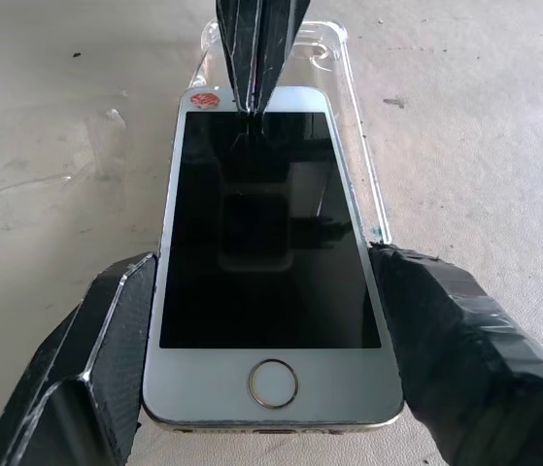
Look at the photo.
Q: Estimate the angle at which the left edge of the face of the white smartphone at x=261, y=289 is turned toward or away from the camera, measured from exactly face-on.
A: toward by 2°
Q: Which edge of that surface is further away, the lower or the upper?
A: upper
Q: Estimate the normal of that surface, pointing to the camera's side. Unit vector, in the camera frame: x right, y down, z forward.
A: [0.05, -0.61, -0.79]
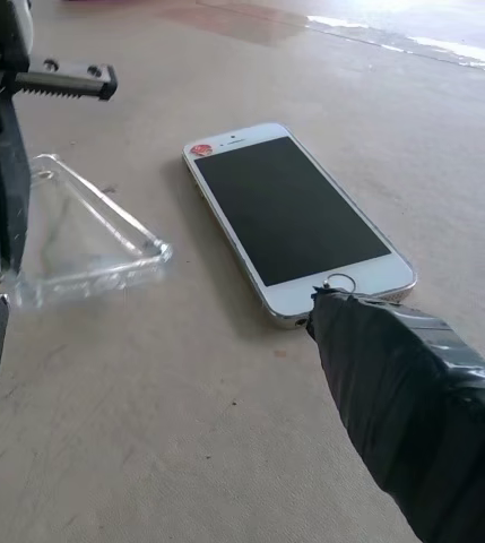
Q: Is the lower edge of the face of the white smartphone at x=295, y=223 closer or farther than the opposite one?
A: closer
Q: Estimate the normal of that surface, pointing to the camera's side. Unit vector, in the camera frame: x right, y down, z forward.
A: [0.04, -0.65, -0.76]
